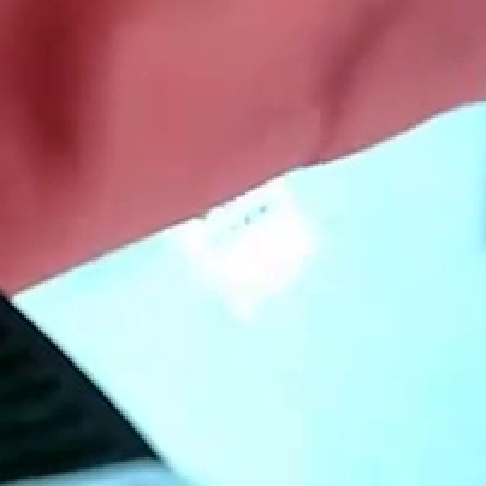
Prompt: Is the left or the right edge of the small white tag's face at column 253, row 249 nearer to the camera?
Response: left

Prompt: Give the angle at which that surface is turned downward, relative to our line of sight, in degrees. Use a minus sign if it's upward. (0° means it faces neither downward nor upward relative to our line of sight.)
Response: 32

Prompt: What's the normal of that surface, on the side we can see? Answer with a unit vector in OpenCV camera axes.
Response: x=0.30, y=0.50, z=-0.81

